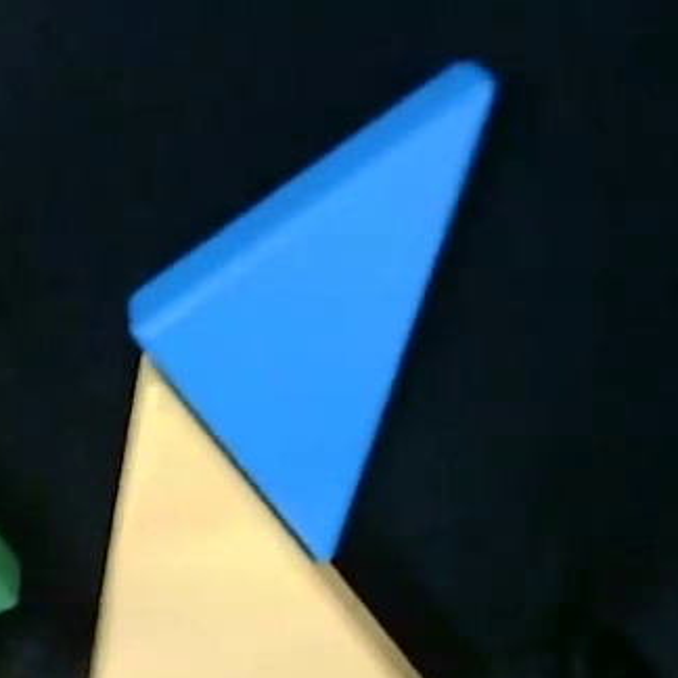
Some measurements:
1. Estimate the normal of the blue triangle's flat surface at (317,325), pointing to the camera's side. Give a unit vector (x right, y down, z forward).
(0.22, 0.46, -0.86)
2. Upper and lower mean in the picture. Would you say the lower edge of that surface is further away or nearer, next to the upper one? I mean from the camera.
Further away
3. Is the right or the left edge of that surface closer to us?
Left
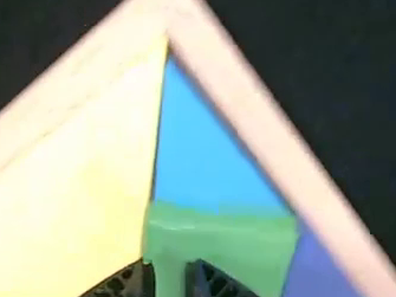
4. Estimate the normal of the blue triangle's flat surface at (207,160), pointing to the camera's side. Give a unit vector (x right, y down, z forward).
(0.08, 0.26, -0.96)
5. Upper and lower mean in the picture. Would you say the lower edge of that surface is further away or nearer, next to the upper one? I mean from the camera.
Further away
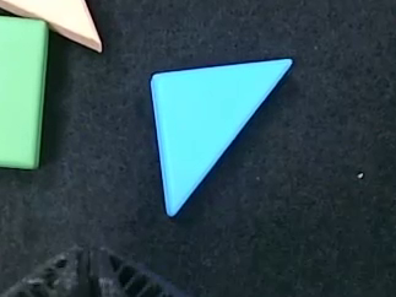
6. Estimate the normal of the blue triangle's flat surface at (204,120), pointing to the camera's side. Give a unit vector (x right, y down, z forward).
(0.20, -0.06, -0.98)
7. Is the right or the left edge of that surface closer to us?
Left
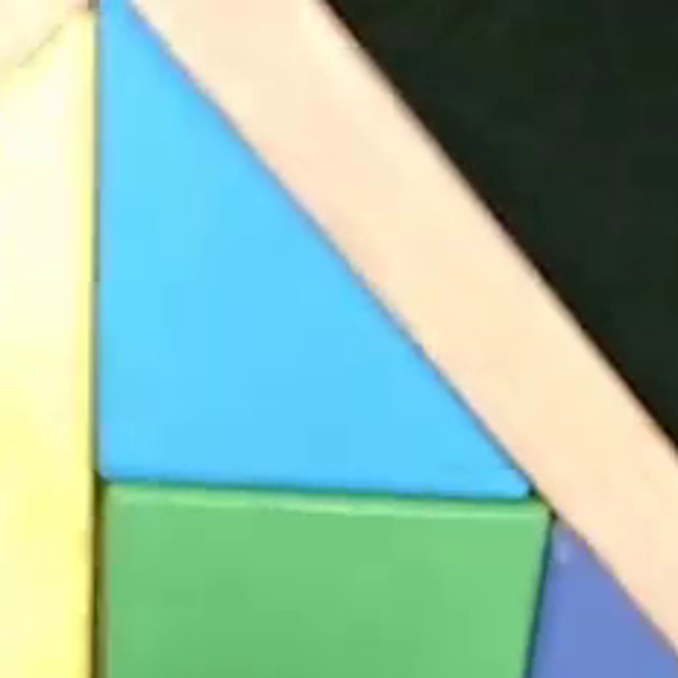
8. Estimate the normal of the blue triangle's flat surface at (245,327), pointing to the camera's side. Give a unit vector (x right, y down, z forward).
(0.07, 0.21, -0.97)
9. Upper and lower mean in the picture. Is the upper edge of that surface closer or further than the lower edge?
Closer
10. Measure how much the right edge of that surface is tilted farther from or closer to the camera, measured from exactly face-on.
0°
